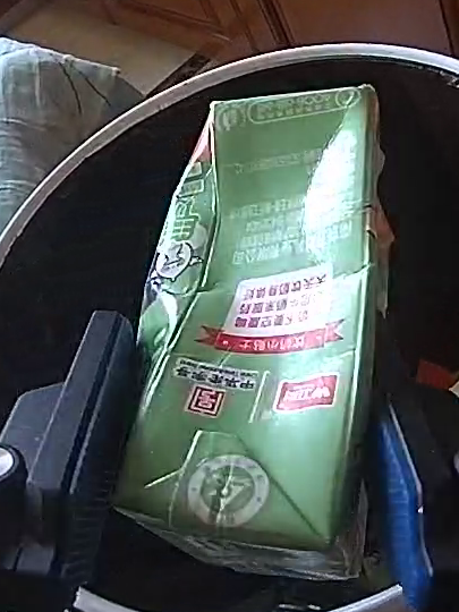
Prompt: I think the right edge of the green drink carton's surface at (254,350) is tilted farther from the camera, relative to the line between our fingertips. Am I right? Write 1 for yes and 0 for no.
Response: 0

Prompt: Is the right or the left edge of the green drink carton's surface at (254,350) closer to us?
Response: Right.

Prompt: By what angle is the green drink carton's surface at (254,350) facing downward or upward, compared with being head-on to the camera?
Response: 30° up.

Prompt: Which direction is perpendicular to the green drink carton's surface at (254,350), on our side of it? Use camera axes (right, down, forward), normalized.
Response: x=-0.39, y=-0.51, z=-0.77

